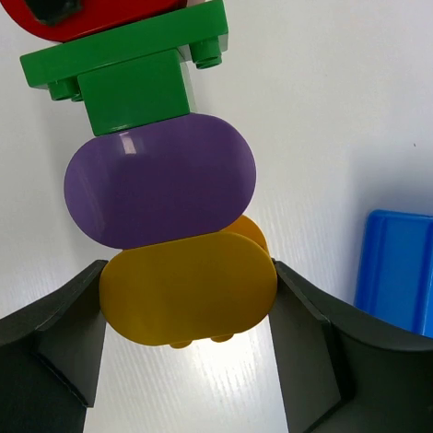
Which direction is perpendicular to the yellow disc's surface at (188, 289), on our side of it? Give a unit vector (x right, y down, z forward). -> x=0.00, y=0.24, z=-0.97
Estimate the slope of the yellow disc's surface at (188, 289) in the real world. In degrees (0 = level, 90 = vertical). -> 13°
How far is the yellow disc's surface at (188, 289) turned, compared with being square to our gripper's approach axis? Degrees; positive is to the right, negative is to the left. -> -5
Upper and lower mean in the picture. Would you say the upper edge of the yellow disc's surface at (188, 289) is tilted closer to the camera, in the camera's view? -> yes
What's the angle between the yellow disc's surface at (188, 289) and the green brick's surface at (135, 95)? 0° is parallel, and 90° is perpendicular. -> 1°
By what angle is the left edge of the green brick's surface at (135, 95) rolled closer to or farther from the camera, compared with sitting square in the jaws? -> 5° farther
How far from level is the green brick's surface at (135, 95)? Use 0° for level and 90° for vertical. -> 13°
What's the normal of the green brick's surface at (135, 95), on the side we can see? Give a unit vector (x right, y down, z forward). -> x=-0.02, y=0.24, z=-0.97
